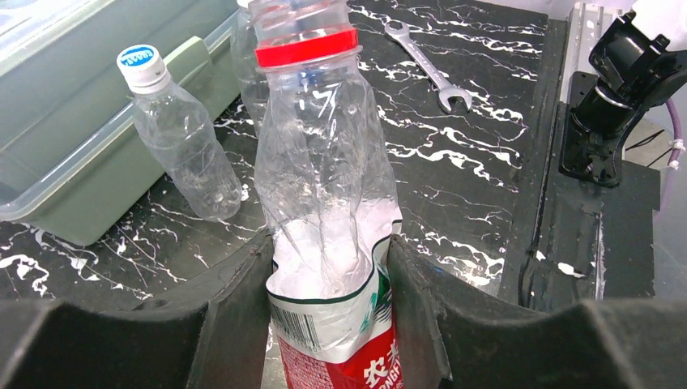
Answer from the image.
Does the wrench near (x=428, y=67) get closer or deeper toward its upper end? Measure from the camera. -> Deeper
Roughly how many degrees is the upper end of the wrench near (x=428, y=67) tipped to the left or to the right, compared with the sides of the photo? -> Left by 39°
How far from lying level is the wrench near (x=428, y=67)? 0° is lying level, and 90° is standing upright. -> 1°
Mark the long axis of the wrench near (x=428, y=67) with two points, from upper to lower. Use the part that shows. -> (x=389, y=20) and (x=465, y=113)
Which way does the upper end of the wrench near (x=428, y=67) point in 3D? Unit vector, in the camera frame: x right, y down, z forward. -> (-0.38, -0.78, 0.49)
